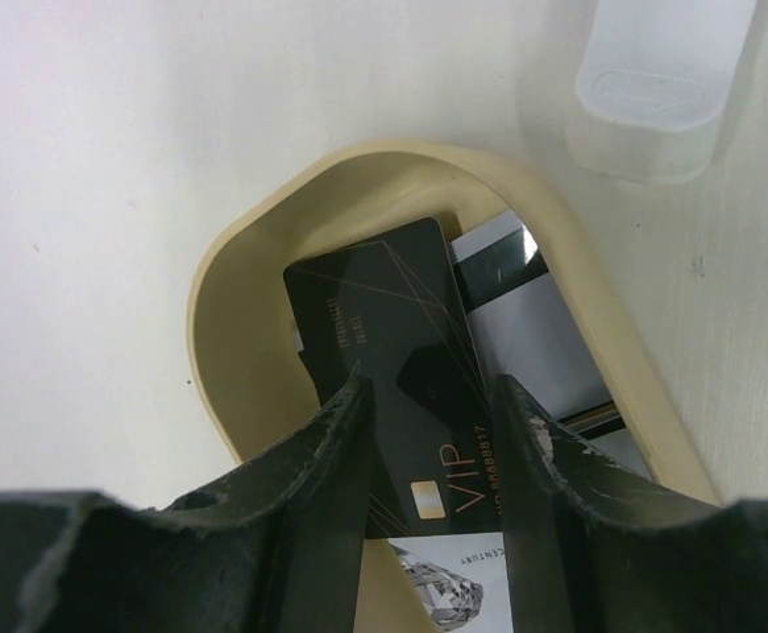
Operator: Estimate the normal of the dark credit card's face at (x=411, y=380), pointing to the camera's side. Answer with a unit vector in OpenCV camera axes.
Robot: x=-0.43, y=0.15, z=-0.89
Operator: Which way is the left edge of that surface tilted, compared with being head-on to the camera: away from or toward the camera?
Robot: away
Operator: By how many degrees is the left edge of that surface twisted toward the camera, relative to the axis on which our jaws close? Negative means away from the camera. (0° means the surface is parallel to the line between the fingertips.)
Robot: -20
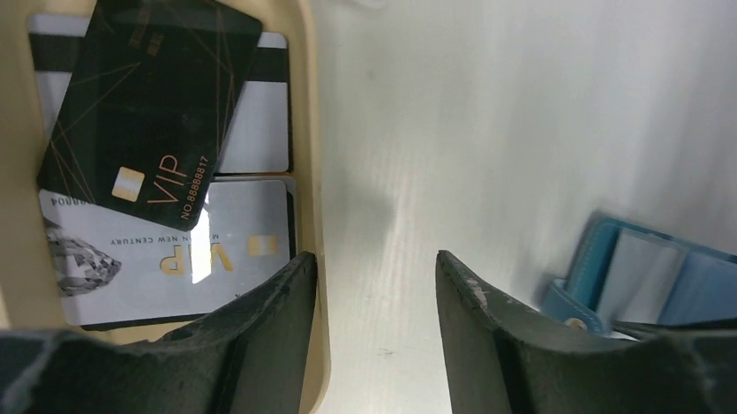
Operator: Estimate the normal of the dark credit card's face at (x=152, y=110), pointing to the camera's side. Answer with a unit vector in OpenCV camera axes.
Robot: x=0.18, y=0.21, z=-0.96
